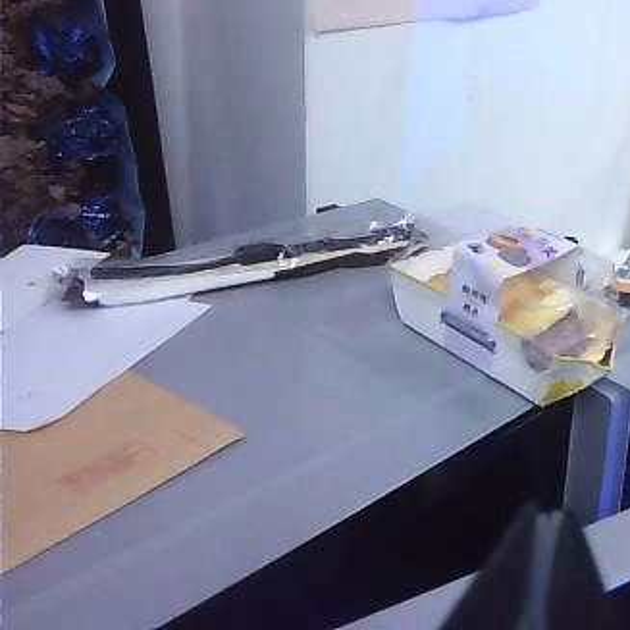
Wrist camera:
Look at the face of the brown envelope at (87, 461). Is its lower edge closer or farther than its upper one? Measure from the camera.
Closer.
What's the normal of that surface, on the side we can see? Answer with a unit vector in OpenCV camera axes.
(0.02, -0.87, -0.49)
